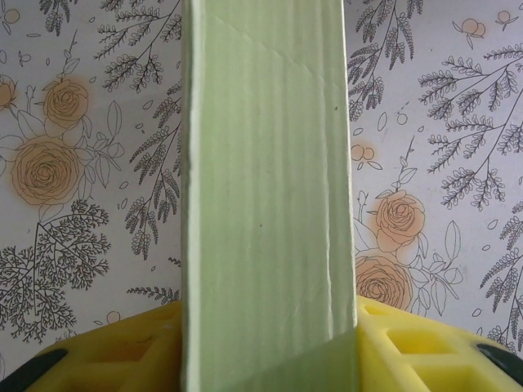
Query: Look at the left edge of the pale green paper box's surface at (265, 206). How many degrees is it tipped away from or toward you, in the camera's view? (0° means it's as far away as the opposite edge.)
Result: toward me by 7 deg
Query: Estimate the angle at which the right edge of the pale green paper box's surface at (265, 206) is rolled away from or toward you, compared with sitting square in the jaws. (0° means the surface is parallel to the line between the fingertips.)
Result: away from me by 7 deg
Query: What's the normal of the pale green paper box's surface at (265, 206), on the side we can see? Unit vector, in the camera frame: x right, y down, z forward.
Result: [0.11, -0.14, -0.99]
